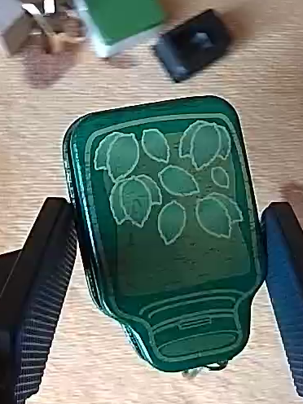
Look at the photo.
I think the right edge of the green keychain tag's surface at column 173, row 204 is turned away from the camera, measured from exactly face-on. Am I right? yep
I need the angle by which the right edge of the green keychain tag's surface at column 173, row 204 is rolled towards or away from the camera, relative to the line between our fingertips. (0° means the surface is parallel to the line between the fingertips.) away by 7 degrees
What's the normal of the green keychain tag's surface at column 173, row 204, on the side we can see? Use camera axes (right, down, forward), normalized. (0.11, 0.05, -0.99)
